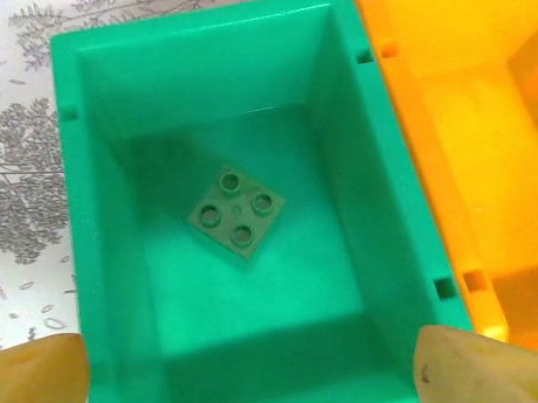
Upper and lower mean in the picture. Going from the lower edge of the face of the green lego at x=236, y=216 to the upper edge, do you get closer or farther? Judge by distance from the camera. farther
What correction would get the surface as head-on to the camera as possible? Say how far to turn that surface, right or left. turn it left by 1 degree
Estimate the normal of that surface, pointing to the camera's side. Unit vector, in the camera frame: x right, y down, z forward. [0.09, -0.26, -0.96]
